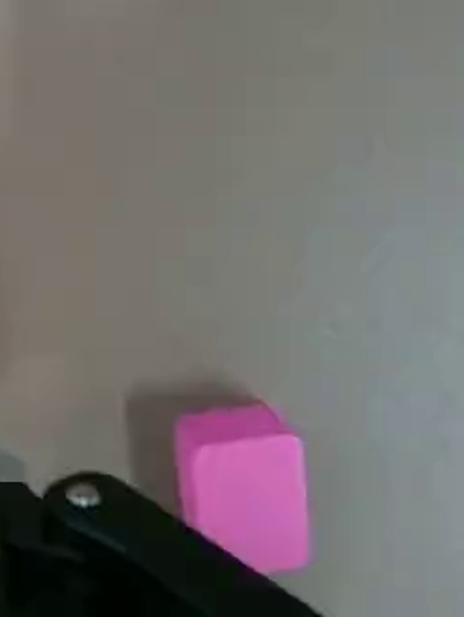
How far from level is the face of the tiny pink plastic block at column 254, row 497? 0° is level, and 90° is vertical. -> 2°.
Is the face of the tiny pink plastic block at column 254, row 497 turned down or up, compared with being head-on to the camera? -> Down.
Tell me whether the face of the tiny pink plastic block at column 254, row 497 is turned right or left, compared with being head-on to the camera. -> Right.
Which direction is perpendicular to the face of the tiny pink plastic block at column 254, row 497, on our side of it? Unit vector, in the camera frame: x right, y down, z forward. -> x=0.34, y=0.33, z=-0.88
